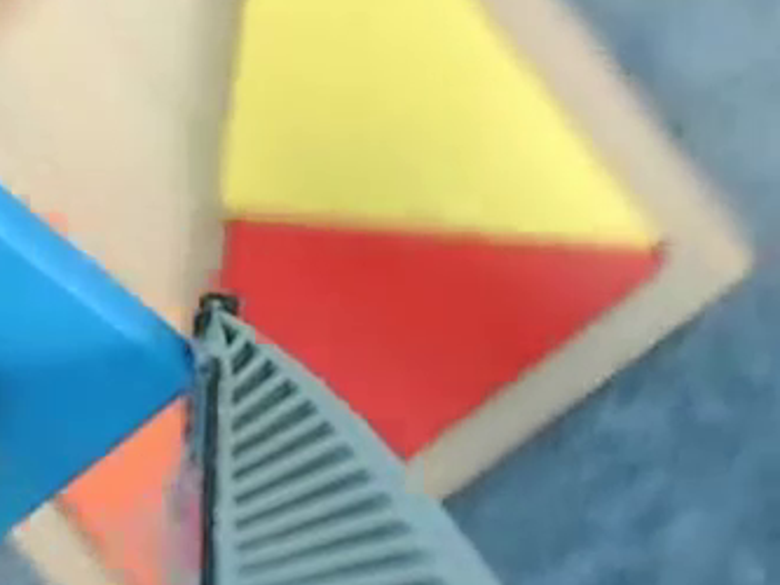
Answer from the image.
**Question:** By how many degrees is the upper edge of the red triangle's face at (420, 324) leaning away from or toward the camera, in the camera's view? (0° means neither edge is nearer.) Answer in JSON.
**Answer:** {"direction": "toward", "degrees": 14}

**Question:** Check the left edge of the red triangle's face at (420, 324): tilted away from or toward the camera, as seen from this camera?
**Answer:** toward

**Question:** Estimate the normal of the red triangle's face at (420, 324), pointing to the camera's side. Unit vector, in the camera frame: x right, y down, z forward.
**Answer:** [0.27, 0.21, -0.94]

